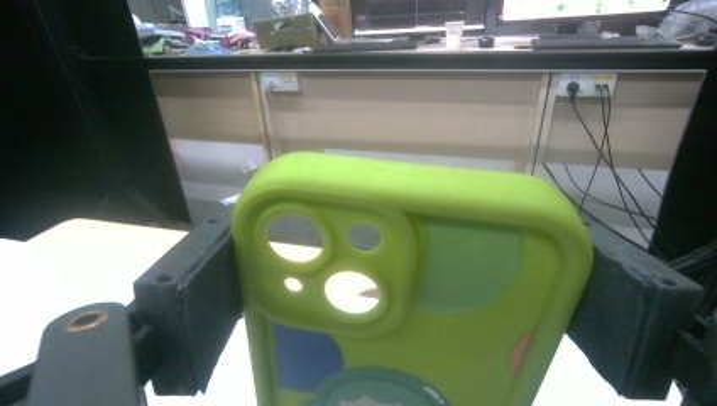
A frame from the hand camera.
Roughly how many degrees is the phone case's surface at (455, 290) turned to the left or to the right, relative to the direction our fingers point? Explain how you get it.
Normal (right, down, forward): (-0.11, 0.37, -0.92)
Fingers: (0.00, -0.31, 0.95)
Result: 7° to the left
